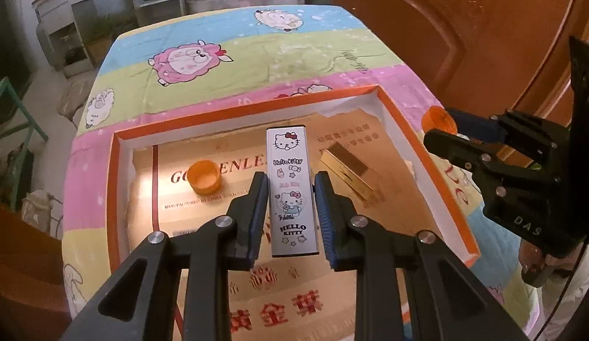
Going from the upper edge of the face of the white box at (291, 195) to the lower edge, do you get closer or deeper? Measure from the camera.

Closer.

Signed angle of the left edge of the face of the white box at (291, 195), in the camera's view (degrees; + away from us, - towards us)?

-4

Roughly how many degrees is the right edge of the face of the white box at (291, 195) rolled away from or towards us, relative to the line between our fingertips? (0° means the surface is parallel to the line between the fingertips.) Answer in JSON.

{"direction": "away", "degrees": 3}

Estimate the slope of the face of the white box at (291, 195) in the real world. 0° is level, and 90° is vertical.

5°.

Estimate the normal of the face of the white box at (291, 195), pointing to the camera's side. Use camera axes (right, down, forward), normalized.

(0.07, -0.40, -0.91)

